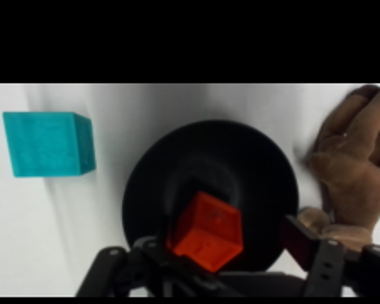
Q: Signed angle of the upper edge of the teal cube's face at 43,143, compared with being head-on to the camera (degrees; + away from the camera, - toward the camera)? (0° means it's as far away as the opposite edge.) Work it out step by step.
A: Normal (right, down, forward): x=0.18, y=0.01, z=-0.98
Result: 0
